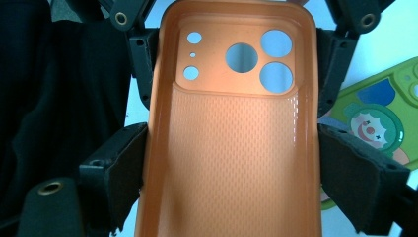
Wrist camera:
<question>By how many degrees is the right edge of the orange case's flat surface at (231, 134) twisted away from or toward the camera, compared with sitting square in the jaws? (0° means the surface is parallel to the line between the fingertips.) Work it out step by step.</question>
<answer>Normal (right, down, forward): (-0.02, -0.23, -0.97)
Line between the fingertips: (1.00, 0.01, 0.01)
Result: 2° toward the camera</answer>
